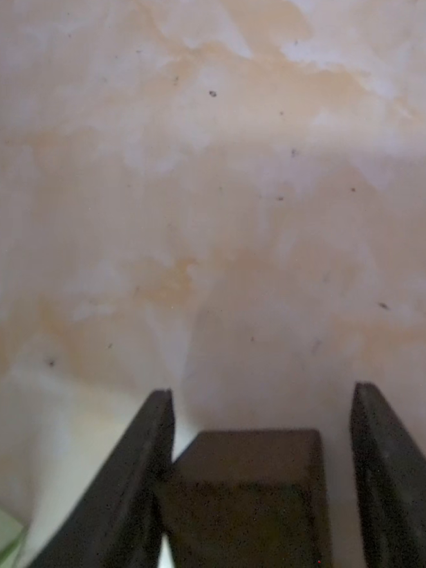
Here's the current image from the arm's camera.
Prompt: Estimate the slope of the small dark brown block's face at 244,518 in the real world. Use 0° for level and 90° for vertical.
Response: 17 degrees

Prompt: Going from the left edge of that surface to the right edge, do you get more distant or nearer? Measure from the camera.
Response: nearer

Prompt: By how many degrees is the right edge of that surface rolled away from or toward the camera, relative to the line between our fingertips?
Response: toward the camera by 8 degrees

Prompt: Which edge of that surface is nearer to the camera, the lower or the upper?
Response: the upper edge

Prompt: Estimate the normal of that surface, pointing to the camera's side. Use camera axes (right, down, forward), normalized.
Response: (-0.21, 0.32, -0.92)

